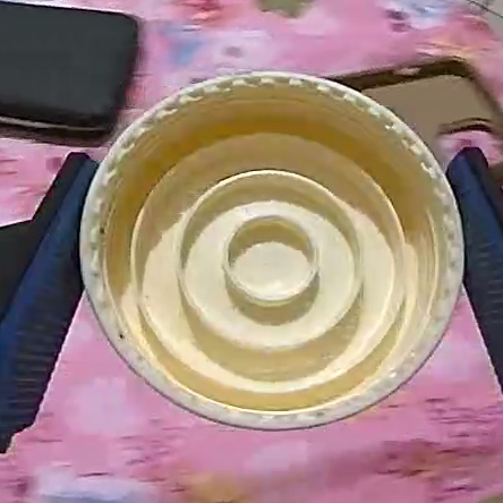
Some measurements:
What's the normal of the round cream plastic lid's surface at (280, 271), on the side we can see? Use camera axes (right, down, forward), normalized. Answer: [0.05, -0.22, -0.97]
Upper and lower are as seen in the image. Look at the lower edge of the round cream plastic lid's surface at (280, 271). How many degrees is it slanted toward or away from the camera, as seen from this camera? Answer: 11° toward
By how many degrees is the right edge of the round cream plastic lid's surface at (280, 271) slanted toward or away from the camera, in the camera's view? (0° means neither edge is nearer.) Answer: 5° away
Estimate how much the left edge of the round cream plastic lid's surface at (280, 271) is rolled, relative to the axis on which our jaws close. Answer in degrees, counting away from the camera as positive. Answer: -4
